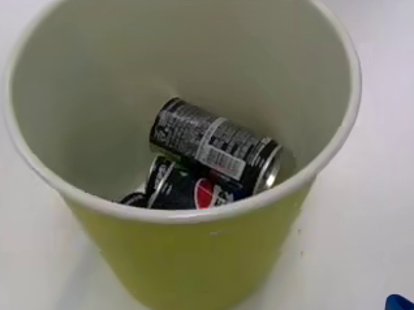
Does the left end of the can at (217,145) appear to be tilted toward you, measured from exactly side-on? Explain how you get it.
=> Ends: left (156,116); right (277,175)
Axis, right to left (right, down, forward): x=-0.84, y=-0.41, z=0.34
Result: no
